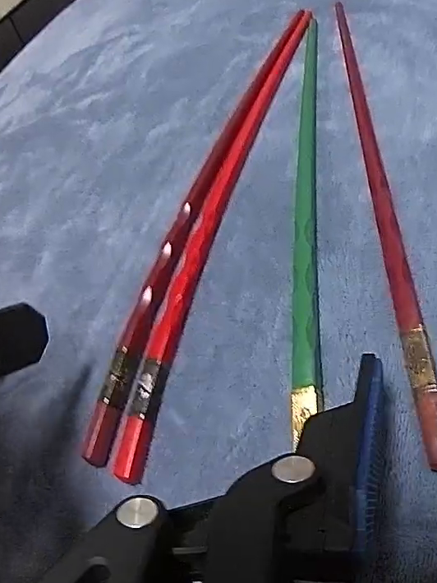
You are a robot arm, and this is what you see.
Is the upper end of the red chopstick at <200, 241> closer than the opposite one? nope
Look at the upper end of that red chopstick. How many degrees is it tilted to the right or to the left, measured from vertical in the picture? right by 22°
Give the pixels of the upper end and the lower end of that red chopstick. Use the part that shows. <309, 12> and <124, 481>
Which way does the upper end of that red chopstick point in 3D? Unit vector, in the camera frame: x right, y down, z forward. [0.30, -0.86, 0.42]
